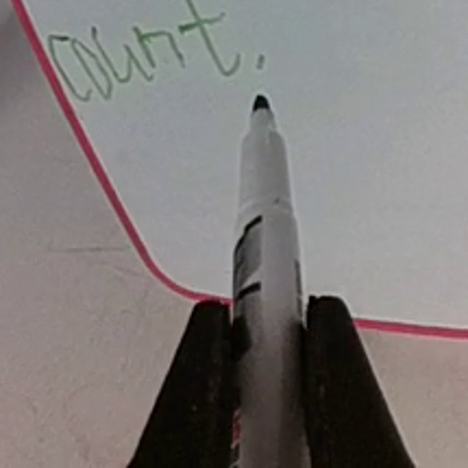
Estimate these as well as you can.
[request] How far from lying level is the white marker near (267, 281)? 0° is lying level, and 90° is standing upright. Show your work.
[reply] Ends: upper (267, 96); lower (268, 467)
Axis, lower to upper (right, down, forward): (0.04, -0.64, 0.77)
Up: (-0.50, -0.40, -0.77)
Result: 21°
